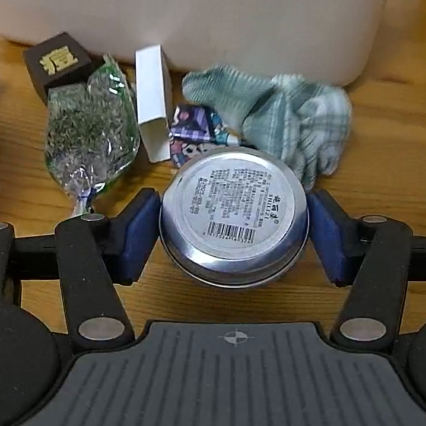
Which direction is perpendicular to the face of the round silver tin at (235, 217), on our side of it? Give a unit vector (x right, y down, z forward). [-0.05, -0.43, -0.90]
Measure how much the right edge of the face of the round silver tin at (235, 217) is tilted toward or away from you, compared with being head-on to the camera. 0 deg
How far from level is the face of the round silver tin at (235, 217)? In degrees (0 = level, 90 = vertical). 6 deg
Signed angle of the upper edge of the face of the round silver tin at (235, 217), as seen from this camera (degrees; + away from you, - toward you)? 25
